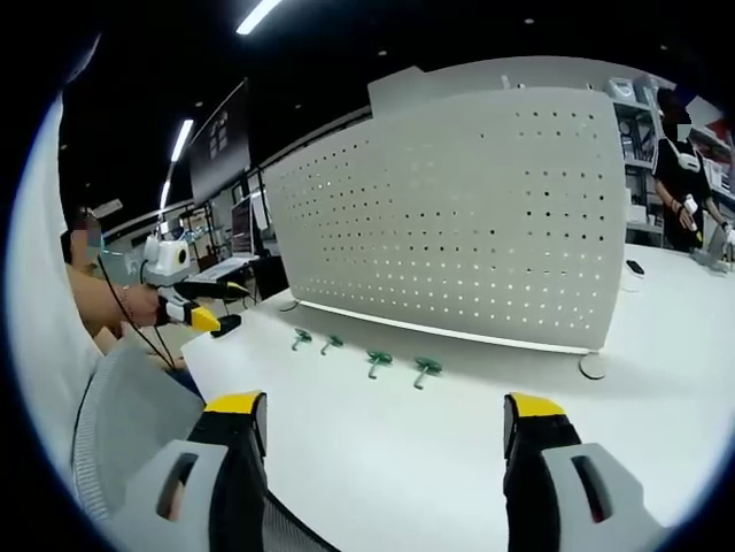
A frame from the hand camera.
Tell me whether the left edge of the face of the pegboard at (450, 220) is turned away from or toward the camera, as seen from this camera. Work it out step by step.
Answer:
Normal (right, down, forward): (-0.60, 0.36, -0.71)
Result: Away.
